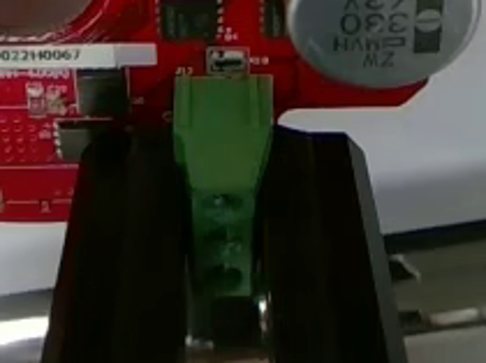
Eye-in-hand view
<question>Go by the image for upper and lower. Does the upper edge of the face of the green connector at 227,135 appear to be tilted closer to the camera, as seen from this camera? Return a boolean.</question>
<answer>false</answer>
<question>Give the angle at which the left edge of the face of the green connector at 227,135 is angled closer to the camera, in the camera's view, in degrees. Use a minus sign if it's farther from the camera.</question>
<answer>-3</answer>
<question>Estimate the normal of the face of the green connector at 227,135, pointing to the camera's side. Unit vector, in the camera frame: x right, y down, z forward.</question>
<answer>x=-0.03, y=-0.38, z=-0.92</answer>
